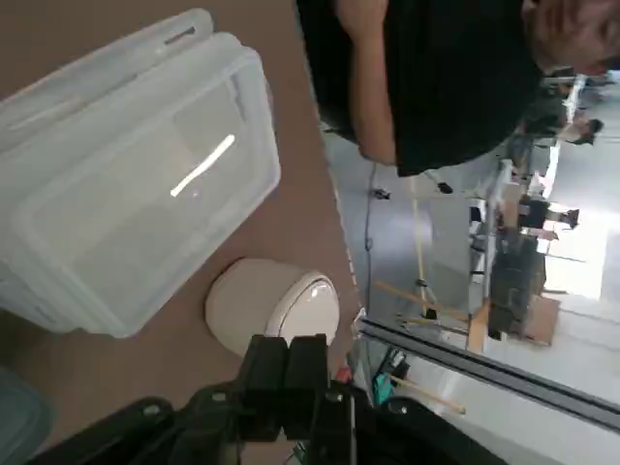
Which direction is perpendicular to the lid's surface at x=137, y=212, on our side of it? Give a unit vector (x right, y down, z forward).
x=0.86, y=0.23, z=-0.45
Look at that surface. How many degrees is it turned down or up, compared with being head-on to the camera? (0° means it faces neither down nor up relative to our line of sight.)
14 degrees down.
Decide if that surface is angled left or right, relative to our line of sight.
Right.
